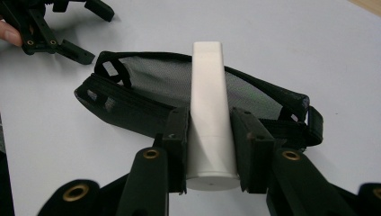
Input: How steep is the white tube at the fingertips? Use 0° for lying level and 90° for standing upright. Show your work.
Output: Ends: upper (206, 42); lower (212, 190)
Axis, lower to upper (right, down, forward): x=0.01, y=-0.87, z=0.48
Up: x=-0.07, y=-0.49, z=-0.87
Result: 0°.
